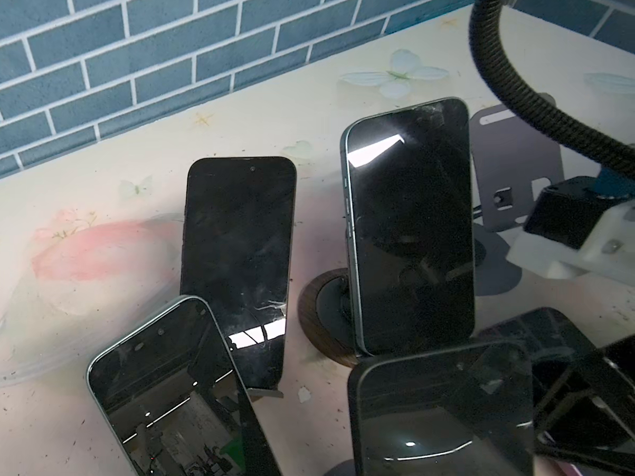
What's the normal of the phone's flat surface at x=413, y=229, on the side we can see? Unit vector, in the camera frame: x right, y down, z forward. (0.40, 0.02, -0.92)
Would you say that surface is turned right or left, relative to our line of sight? Right.
